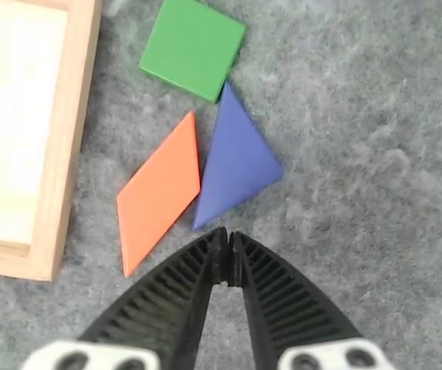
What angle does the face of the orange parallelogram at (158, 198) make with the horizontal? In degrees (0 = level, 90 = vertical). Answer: 5 deg
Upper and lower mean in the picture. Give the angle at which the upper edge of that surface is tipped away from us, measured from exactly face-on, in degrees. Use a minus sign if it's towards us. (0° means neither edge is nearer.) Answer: -4
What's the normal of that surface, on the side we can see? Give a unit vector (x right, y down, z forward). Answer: (-0.03, 0.03, -1.00)
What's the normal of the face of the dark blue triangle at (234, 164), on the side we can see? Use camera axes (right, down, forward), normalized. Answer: (-0.01, 0.03, -1.00)
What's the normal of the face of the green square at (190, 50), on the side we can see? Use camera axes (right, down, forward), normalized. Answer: (0.02, 0.10, -1.00)
